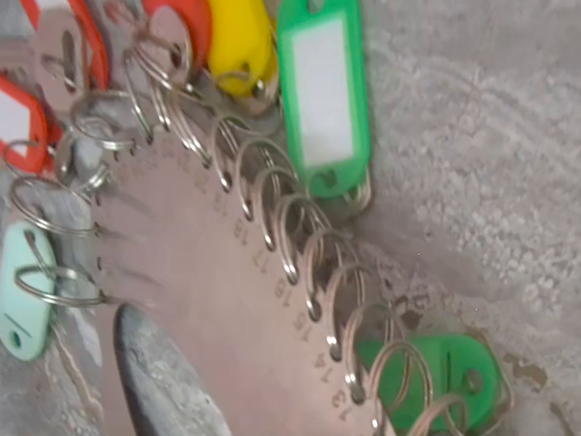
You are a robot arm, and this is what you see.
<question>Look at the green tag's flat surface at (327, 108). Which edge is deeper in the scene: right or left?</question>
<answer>Left</answer>
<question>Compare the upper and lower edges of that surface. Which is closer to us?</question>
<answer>Lower</answer>
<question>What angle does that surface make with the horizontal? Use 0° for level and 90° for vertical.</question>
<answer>4 degrees</answer>
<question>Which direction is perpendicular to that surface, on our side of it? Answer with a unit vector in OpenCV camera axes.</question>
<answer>(-0.51, -0.15, -0.85)</answer>
